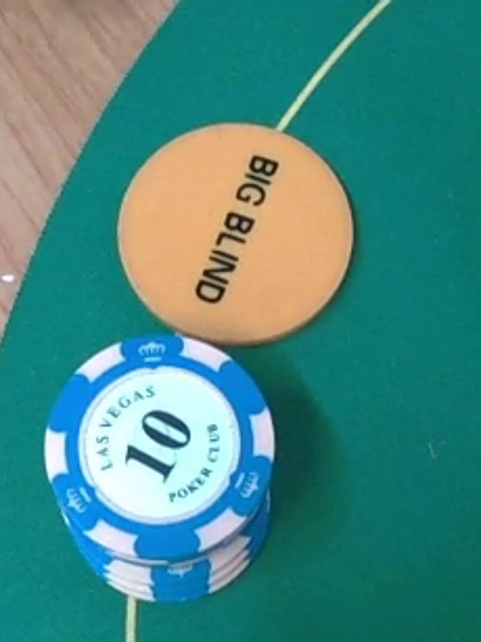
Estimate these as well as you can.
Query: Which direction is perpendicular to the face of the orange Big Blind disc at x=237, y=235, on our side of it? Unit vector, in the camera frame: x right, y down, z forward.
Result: (0.00, -0.37, -0.93)
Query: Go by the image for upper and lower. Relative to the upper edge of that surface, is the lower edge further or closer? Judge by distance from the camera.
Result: Closer.
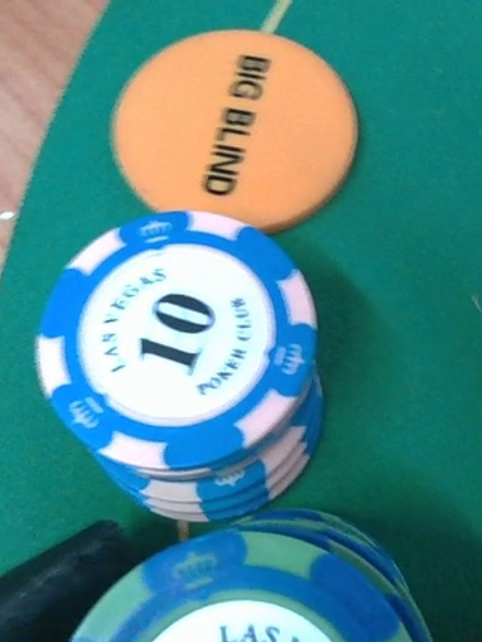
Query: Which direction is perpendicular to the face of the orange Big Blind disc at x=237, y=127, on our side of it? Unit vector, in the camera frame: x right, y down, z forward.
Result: (-0.11, -0.36, -0.93)
